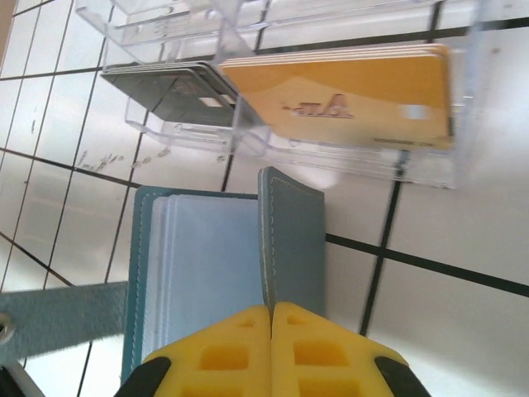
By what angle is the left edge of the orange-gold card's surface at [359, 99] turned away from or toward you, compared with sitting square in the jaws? 23 degrees away from me
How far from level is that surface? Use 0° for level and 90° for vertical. 75 degrees
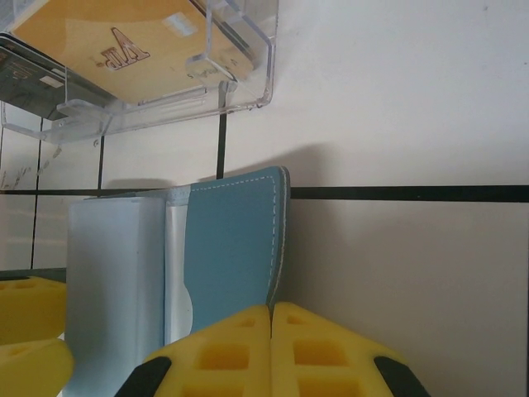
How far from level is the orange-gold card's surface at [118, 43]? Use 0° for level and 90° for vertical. 75 degrees
